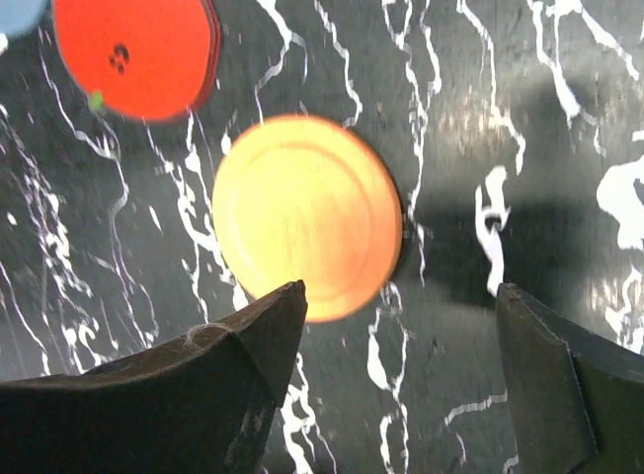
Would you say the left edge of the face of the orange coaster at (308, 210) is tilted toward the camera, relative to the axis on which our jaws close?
No

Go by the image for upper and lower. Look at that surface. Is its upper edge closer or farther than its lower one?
Closer

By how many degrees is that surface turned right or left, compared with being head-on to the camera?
Left by 29°

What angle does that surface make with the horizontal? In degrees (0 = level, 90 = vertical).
1°

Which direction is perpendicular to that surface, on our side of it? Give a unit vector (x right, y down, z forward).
[-0.45, 0.24, -0.86]

